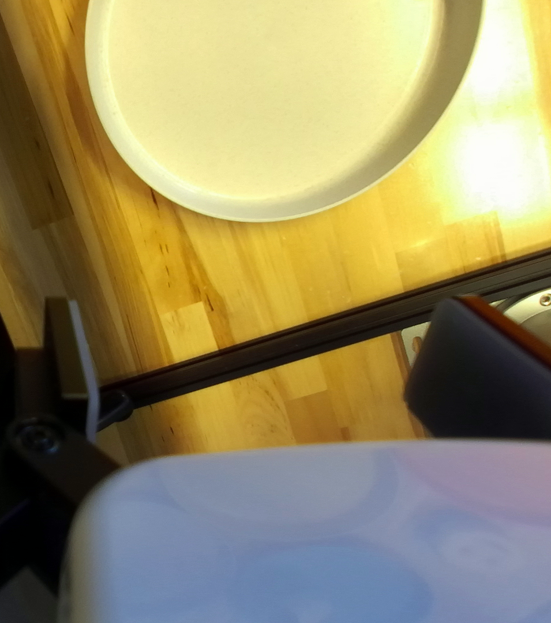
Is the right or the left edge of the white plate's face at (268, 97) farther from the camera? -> The right edge
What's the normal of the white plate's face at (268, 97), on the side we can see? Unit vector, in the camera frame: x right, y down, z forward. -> [0.27, 0.25, -0.93]
